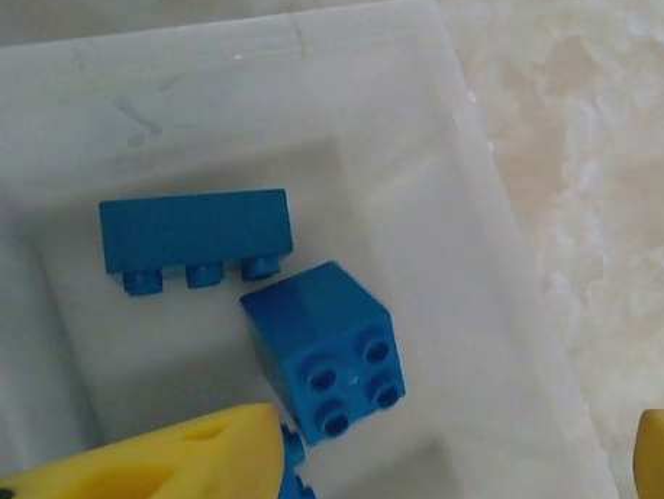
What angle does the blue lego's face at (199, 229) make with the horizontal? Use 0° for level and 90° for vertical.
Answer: 3 degrees
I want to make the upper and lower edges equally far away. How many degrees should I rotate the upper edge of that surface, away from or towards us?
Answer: Turn it 8 degrees towards us
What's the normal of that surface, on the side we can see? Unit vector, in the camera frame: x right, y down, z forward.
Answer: (0.28, -0.11, -0.95)
